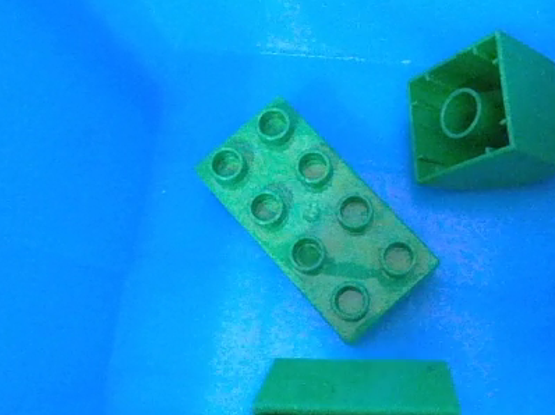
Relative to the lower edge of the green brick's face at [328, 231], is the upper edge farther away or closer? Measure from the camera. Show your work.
Normal (right, down, forward): [-0.19, -0.22, -0.96]
Result: farther away

